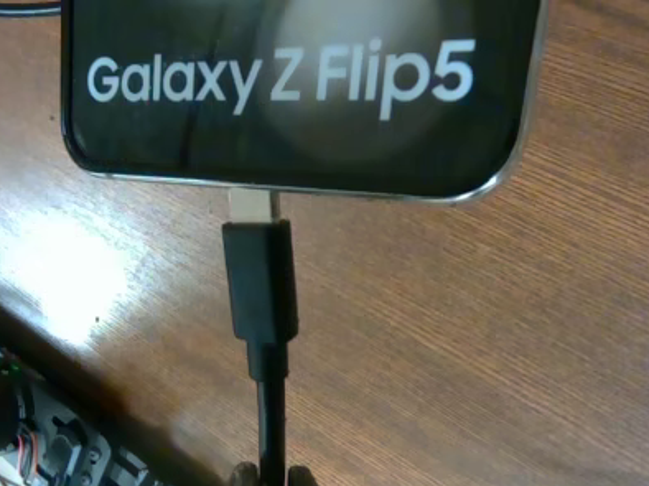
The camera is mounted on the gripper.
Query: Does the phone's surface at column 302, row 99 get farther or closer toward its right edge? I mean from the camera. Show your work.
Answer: Normal (right, down, forward): [-0.34, 0.08, -0.94]
Result: closer
